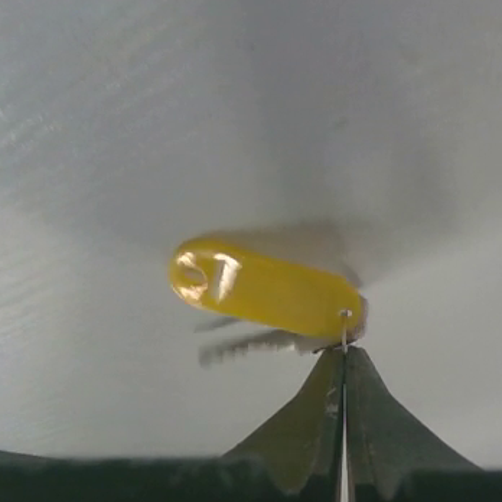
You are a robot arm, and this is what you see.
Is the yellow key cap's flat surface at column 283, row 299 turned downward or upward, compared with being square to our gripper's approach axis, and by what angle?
upward by 8 degrees
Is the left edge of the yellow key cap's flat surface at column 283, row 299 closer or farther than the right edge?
closer
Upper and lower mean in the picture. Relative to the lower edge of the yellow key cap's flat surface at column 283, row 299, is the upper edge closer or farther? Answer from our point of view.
closer
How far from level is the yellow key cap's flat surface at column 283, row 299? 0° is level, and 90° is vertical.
19 degrees
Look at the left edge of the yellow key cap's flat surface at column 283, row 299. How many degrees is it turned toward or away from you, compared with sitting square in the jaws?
toward me by 17 degrees
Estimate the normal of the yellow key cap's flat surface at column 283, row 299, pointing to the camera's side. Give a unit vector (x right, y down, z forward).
x=0.15, y=0.59, z=-0.79
